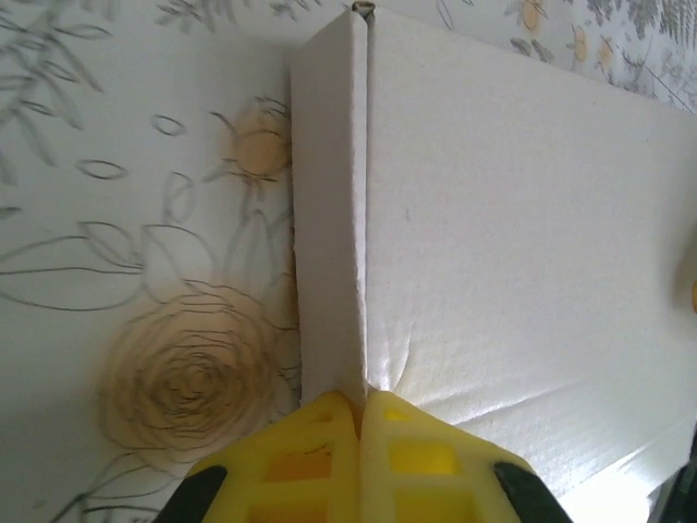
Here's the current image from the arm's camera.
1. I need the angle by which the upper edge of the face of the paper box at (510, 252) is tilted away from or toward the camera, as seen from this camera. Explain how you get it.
Normal (right, down, forward): [0.58, 0.10, -0.81]
Result: 8 deg toward.
